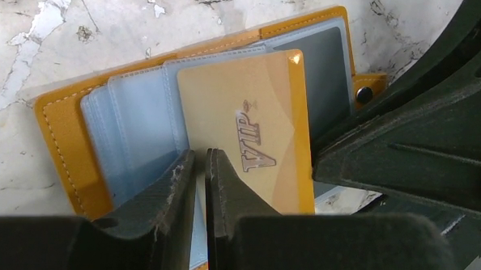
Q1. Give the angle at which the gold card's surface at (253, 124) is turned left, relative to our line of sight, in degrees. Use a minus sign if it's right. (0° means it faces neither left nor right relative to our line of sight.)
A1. -17

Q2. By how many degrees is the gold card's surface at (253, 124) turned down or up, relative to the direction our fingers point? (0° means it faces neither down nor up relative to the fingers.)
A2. up by 35 deg

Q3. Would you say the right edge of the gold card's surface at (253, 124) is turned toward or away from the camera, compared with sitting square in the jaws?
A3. away

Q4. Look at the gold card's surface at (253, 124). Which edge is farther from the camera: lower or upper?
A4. lower

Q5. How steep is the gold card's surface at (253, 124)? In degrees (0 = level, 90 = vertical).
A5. 19 deg

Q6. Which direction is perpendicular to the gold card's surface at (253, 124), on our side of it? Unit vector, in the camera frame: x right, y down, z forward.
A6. x=0.25, y=0.31, z=-0.92

